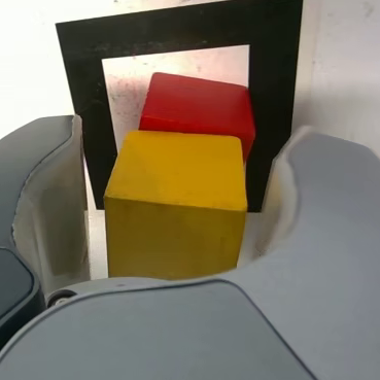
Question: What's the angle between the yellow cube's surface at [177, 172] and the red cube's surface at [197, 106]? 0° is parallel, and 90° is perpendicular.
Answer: 7°

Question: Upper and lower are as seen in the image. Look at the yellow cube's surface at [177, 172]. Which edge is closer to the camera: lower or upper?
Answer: lower

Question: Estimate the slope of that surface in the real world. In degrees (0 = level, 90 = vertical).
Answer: 87°

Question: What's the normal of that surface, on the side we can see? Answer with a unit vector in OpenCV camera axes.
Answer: x=0.06, y=-0.75, z=-0.66

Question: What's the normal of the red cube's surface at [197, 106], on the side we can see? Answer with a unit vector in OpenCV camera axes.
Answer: x=0.18, y=-0.74, z=-0.65

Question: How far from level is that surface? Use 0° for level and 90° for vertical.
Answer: 87°

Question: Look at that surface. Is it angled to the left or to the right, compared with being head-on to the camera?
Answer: right

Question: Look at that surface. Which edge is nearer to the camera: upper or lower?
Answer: lower

